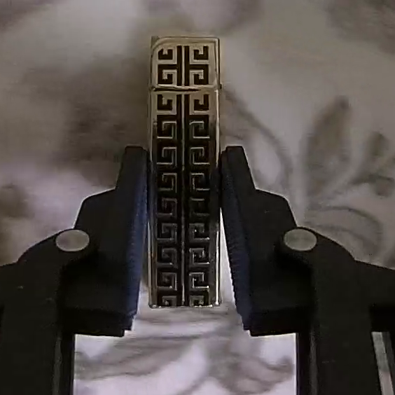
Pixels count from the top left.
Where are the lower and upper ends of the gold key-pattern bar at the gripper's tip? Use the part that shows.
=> (184,307) and (184,37)
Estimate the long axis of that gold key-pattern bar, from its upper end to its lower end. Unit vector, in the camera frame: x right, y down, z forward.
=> [0.00, 0.98, 0.20]
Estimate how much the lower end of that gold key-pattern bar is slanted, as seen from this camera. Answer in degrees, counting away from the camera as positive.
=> 9
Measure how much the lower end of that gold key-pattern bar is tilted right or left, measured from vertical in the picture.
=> 0°.
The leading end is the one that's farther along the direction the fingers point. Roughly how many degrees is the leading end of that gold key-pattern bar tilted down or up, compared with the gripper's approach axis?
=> 67° up.
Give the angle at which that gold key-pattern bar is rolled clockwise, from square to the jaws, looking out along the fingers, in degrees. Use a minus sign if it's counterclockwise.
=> 0
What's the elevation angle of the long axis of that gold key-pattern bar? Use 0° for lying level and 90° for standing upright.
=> 6°.
